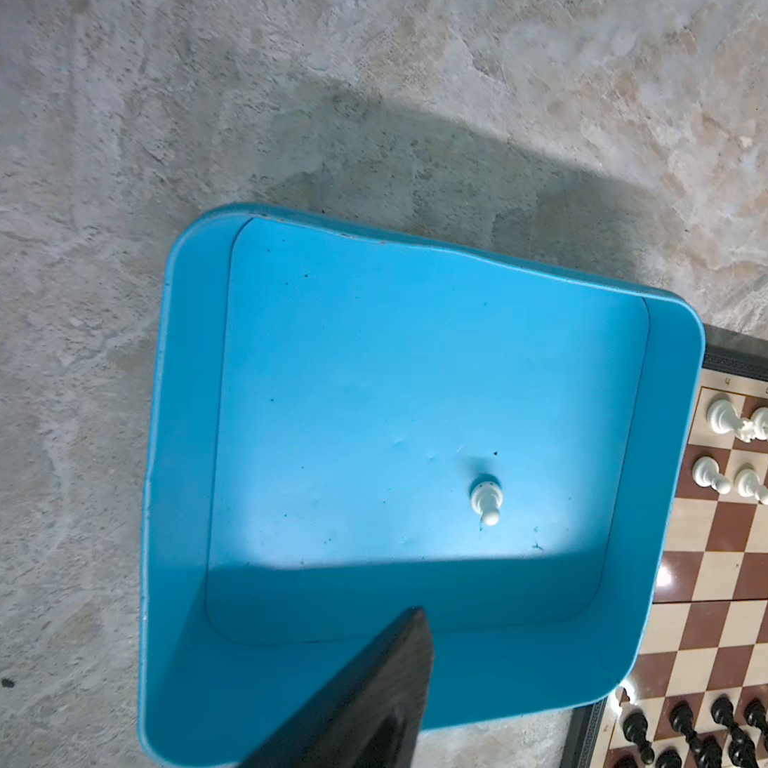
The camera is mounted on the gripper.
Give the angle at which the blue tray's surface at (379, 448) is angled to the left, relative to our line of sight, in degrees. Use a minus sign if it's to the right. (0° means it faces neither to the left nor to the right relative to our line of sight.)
4
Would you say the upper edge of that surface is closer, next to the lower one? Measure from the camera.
yes
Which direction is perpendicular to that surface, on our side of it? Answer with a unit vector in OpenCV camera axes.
[-0.06, 0.25, -0.97]
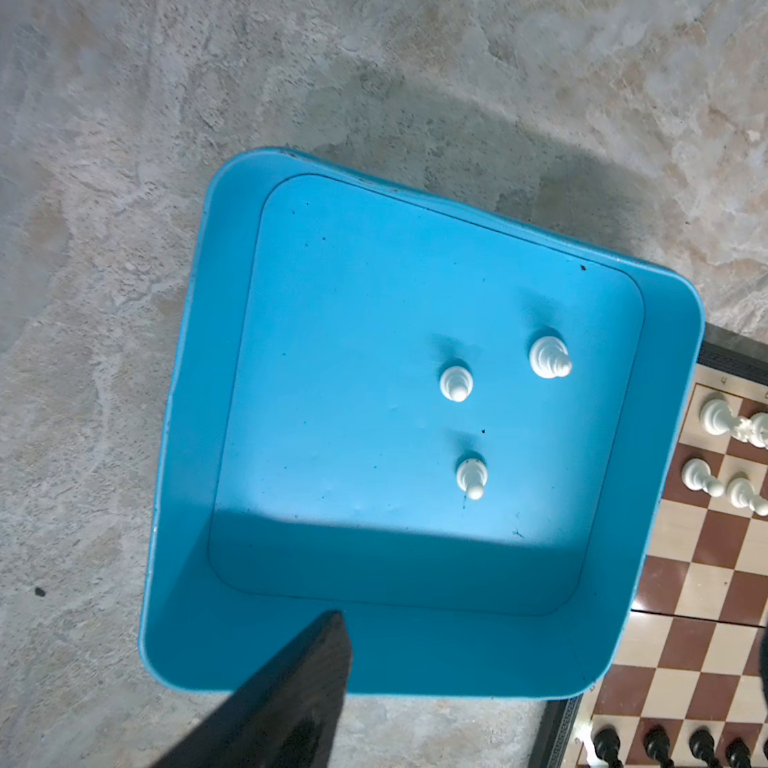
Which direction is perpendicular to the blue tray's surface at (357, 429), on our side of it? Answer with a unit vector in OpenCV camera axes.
[-0.08, 0.21, -0.98]
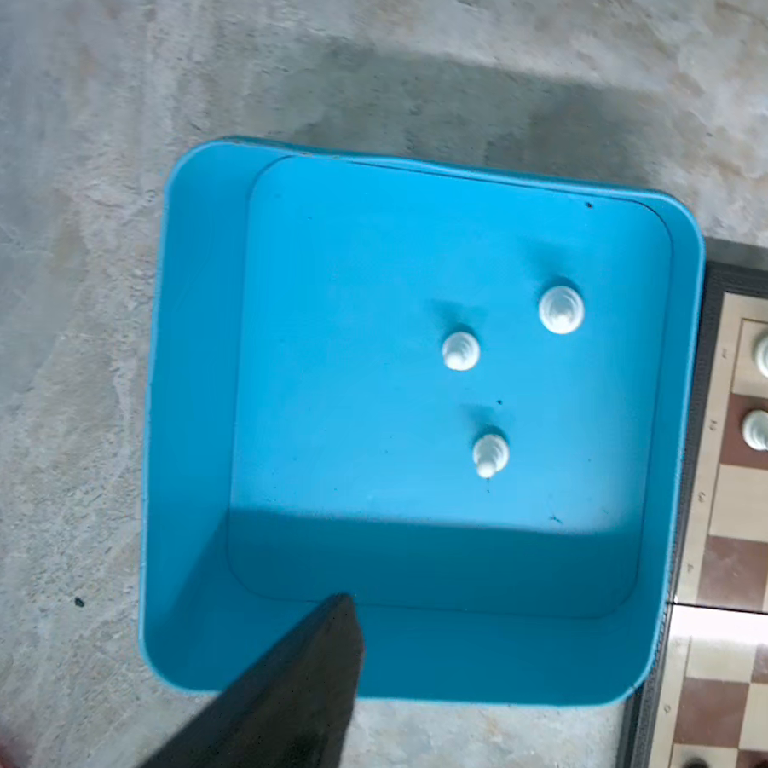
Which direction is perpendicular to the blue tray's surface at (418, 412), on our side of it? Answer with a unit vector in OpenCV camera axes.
[-0.27, 0.21, -0.94]
